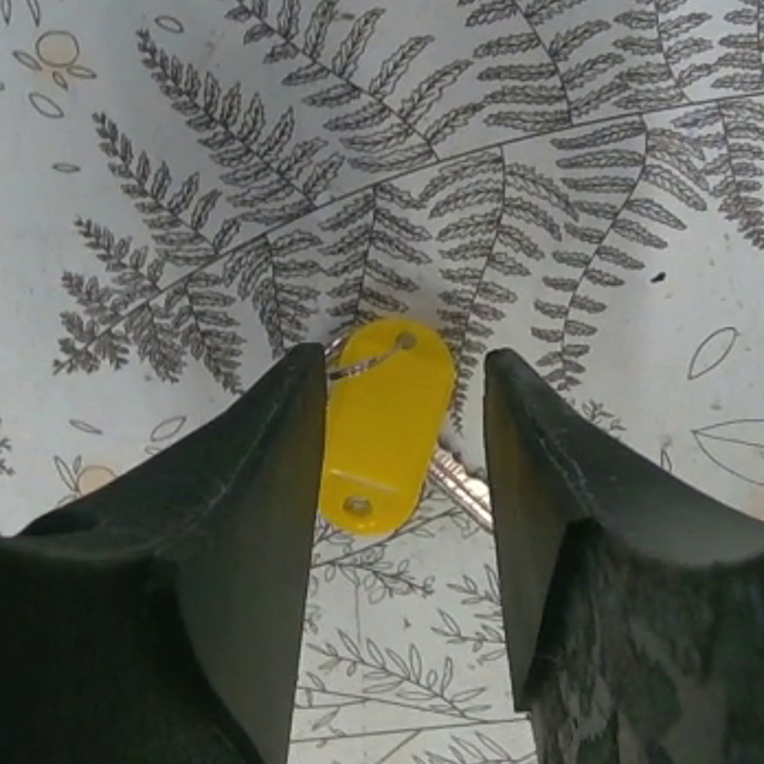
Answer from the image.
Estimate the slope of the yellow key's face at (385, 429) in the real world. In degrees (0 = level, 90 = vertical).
0°
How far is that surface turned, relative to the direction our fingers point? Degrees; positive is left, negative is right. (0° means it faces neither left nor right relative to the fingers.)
6
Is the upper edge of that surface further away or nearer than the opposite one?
nearer
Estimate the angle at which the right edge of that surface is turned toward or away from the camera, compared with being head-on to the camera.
7° toward
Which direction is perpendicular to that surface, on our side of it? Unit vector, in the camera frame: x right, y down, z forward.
x=-0.12, y=0.40, z=-0.91
